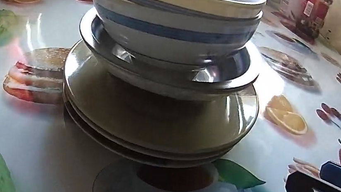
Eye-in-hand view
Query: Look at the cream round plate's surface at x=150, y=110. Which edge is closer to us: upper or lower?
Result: the lower edge
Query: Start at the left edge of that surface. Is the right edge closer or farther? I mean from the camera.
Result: farther
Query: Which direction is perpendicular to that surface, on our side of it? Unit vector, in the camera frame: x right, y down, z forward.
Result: [0.24, -0.74, -0.62]
